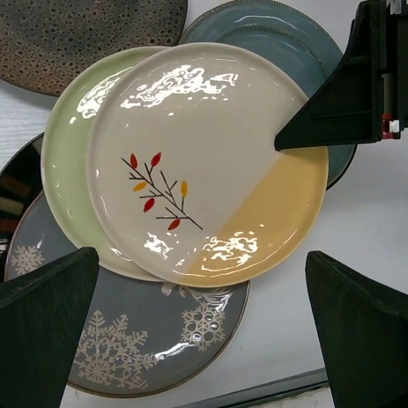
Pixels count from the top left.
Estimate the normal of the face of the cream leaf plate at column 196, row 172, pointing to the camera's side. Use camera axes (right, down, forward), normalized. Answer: [0.09, 0.00, -1.00]
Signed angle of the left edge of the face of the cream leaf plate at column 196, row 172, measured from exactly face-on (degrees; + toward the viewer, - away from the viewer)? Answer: 4
